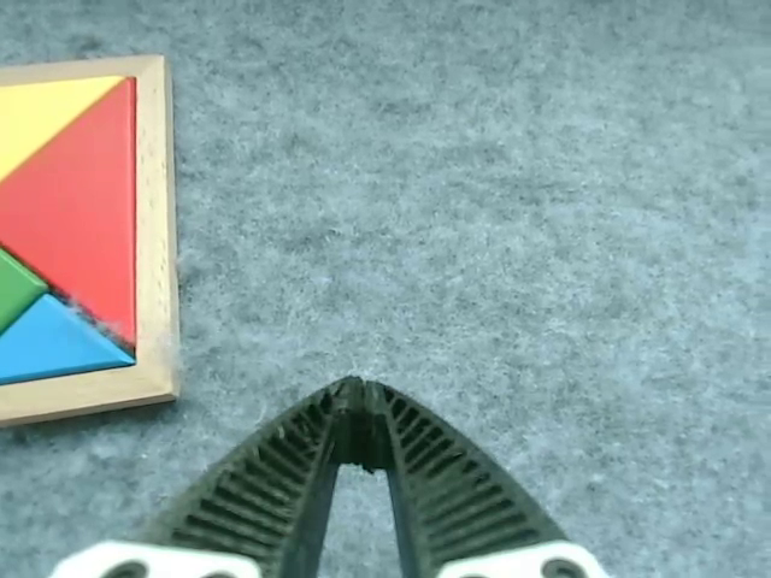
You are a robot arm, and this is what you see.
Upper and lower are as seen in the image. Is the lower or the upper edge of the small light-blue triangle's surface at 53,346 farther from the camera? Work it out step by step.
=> Normal (right, down, forward): [0.05, -0.37, -0.93]
Result: upper
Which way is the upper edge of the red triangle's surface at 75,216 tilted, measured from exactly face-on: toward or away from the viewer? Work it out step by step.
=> Normal (right, down, forward): [0.07, -0.38, -0.92]
Result: away
